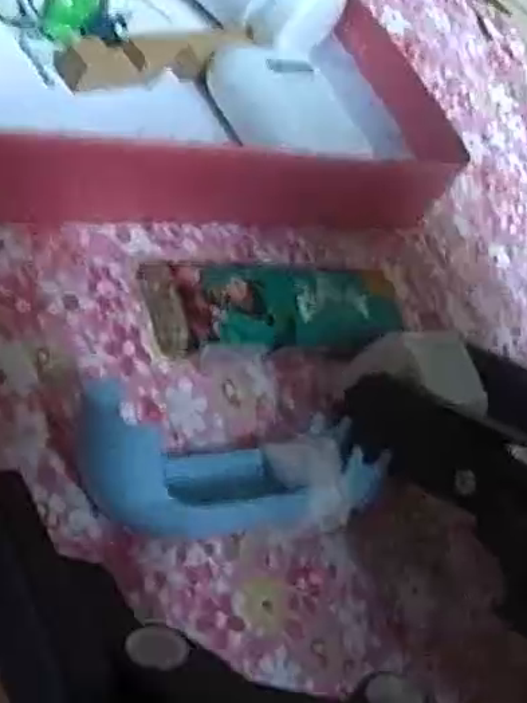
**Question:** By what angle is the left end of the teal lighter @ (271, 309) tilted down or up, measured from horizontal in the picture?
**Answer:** 0 degrees

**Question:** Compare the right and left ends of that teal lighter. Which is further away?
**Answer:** the right end

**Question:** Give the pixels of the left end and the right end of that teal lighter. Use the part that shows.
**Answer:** (136, 308) and (404, 310)

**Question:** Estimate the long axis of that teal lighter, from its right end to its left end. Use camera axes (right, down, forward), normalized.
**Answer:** x=-0.76, y=0.01, z=-0.64

